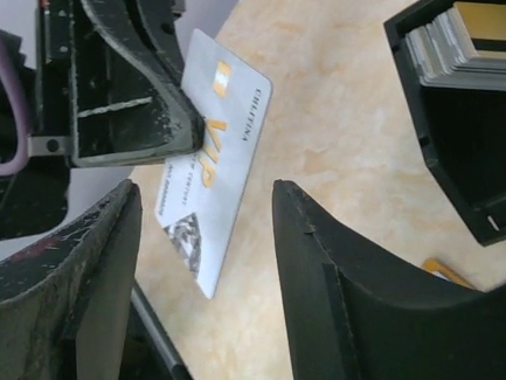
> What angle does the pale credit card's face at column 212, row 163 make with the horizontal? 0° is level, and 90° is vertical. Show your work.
Normal (right, down, forward): (-0.81, 0.09, -0.57)
Up: (-0.68, -0.37, -0.64)
Result: 28°
